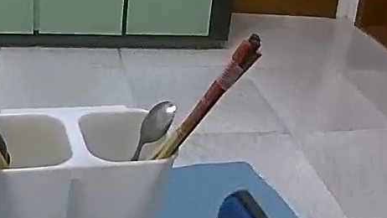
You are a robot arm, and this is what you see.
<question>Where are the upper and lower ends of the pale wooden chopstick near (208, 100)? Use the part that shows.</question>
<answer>(259, 37) and (156, 162)</answer>
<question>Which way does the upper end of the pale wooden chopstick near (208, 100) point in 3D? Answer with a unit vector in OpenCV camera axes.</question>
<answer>[0.55, -0.66, -0.51]</answer>
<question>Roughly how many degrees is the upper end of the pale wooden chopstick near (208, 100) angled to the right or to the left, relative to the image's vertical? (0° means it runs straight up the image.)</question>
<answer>To the right by 39°</answer>
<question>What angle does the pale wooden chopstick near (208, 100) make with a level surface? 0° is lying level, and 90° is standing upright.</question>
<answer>64°</answer>
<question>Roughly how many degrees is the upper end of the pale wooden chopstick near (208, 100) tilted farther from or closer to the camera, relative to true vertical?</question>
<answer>Closer to the camera by 5°</answer>
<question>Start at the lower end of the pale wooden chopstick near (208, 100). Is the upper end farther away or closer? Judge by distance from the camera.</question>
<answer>Closer</answer>
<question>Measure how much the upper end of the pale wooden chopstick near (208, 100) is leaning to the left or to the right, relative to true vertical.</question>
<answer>To the right by 26°</answer>
